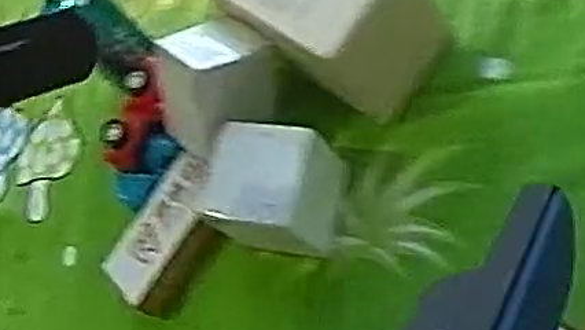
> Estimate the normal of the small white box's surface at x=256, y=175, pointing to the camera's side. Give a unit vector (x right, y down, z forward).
x=-0.48, y=-0.40, z=-0.78
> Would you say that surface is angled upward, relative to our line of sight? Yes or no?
Yes.
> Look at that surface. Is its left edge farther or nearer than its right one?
Farther.
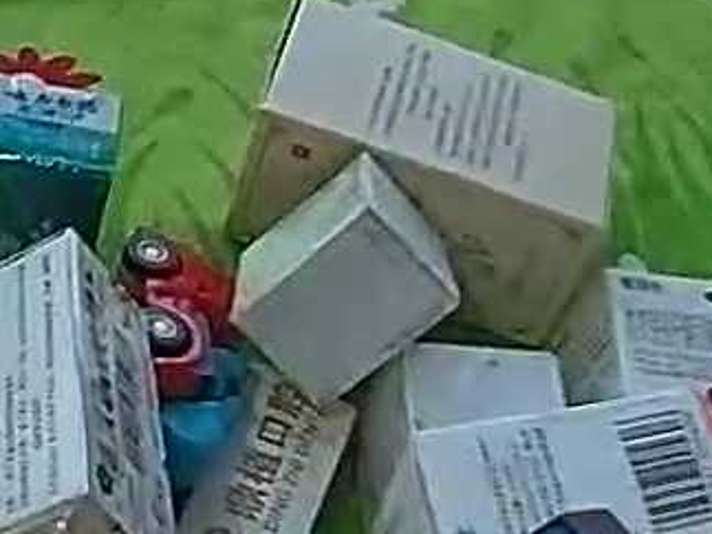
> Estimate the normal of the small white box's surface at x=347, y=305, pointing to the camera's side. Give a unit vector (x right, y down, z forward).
x=0.00, y=0.35, z=-0.94
